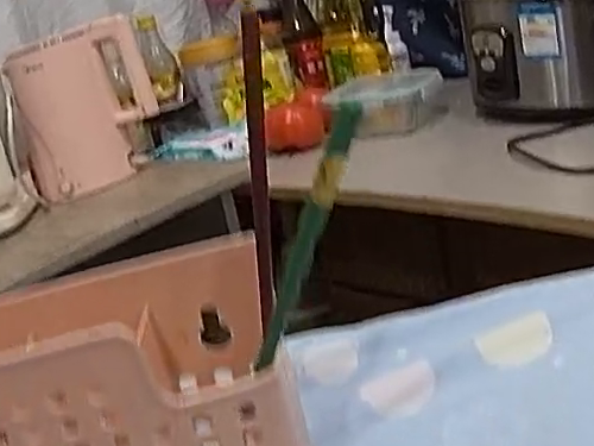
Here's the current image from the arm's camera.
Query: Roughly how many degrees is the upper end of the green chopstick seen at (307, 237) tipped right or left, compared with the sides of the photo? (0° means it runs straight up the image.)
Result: 19 degrees right
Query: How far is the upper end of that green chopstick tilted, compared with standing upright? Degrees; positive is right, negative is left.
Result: 29
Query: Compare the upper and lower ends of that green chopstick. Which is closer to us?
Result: the upper end
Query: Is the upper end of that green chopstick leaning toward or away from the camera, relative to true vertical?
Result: toward the camera
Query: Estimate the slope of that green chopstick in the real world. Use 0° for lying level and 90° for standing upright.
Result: 59 degrees
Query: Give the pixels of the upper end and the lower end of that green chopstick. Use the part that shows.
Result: (354, 103) and (261, 372)
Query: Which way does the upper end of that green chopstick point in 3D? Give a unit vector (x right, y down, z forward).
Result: [0.28, -0.85, -0.45]
